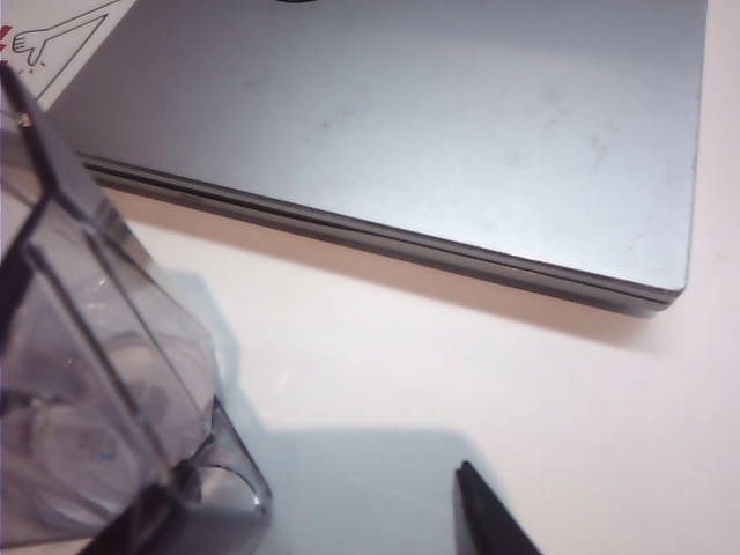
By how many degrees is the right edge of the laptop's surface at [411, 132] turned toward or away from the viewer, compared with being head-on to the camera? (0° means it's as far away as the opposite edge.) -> Toward the viewer by 1 deg.
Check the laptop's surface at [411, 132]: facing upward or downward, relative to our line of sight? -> Upward.
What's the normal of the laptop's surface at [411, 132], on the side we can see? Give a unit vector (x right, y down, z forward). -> (-0.08, -0.45, -0.89)
